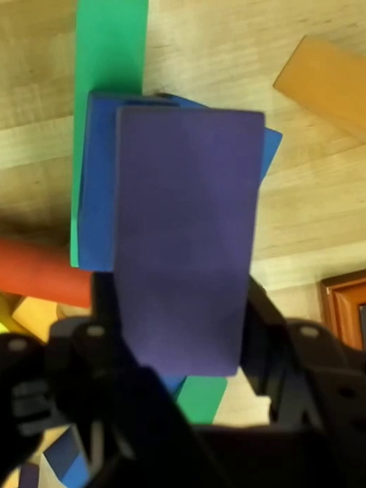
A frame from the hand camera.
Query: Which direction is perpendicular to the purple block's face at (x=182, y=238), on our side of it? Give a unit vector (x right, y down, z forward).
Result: (0.10, 0.24, -0.97)
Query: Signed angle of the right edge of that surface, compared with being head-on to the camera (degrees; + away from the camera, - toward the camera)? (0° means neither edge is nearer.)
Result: 6
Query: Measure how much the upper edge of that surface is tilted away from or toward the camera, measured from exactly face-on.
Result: toward by 13°
